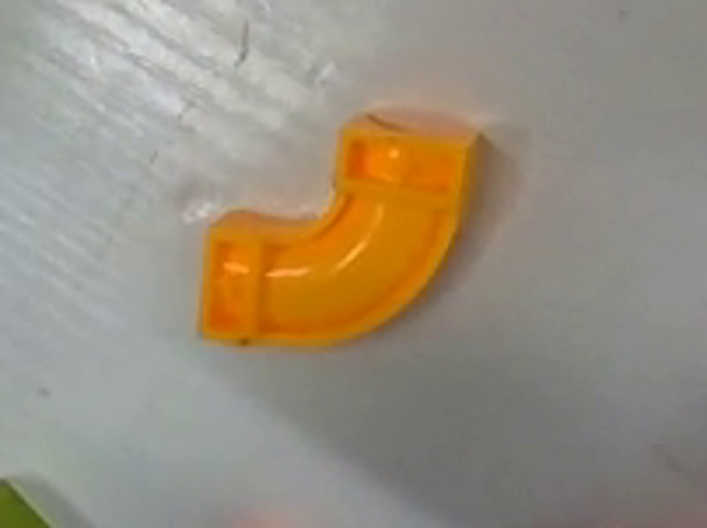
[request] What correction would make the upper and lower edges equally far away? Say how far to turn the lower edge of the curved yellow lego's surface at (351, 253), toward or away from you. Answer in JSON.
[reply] {"turn": "toward", "degrees": 17}
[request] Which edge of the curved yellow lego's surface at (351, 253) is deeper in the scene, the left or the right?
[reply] Left.
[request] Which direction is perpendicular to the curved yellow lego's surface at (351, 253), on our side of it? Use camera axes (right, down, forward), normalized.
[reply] [-0.25, 0.29, -0.92]
